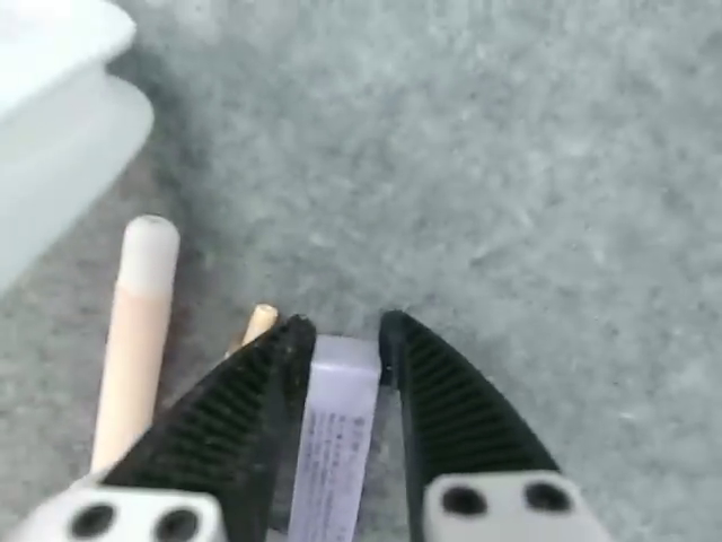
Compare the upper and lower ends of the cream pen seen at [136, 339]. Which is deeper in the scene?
lower
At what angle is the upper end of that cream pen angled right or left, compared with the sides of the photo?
right by 10°
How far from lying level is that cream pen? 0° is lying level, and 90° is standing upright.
0°
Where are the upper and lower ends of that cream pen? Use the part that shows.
[158, 216] and [113, 473]
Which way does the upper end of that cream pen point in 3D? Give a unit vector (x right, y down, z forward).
[0.26, -0.93, -0.25]
